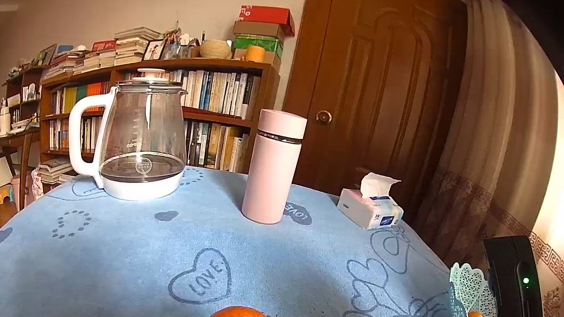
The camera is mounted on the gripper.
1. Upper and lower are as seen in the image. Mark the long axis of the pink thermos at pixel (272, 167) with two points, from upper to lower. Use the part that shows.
(282, 111) and (261, 223)
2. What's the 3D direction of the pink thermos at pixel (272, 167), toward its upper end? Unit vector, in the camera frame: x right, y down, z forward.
x=0.20, y=-0.96, z=-0.22
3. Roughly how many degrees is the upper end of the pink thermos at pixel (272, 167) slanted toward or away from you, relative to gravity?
toward by 1°
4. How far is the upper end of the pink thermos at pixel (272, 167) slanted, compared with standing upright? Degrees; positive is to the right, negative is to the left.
-3
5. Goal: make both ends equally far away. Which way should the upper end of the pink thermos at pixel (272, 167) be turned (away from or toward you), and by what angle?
turn it away from me by 16°
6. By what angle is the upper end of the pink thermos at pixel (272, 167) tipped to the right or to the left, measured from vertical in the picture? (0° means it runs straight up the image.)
right by 11°
